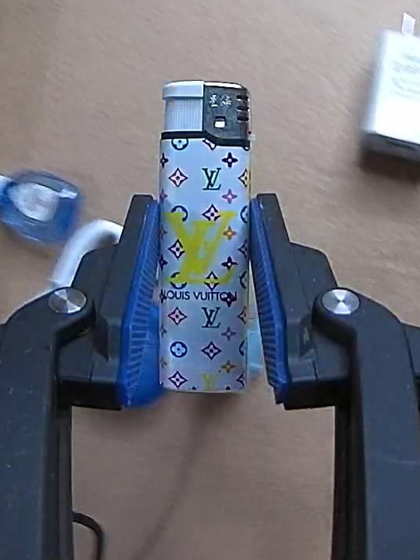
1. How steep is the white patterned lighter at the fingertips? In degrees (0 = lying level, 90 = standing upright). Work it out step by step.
Ends: upper column 205, row 81; lower column 204, row 392
Axis, lower to upper (right, down, forward): (0.00, -0.98, -0.20)
Up: (-0.16, -0.04, -0.99)
Result: 14 degrees
